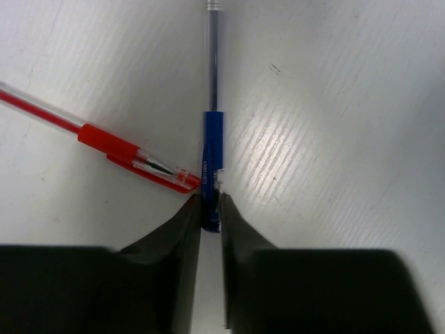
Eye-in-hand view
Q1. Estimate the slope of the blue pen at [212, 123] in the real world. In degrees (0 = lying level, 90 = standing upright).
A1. 6 degrees

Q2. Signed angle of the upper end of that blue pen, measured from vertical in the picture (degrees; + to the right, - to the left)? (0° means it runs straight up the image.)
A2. 0

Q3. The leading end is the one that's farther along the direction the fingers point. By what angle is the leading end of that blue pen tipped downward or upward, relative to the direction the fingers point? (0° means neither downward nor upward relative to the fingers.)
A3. upward by 42 degrees

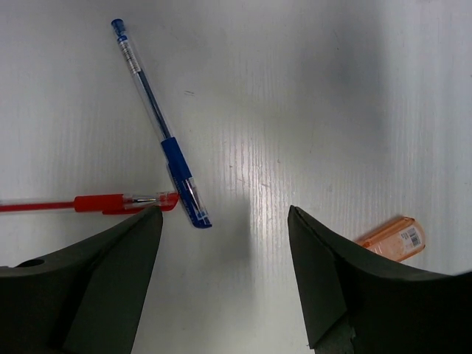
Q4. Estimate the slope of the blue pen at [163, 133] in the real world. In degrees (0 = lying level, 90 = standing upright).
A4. 4 degrees

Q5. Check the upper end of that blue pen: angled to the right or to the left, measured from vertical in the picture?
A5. to the left

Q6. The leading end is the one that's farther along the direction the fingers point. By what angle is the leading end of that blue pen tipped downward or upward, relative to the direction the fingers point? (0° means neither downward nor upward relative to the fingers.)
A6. upward by 39 degrees

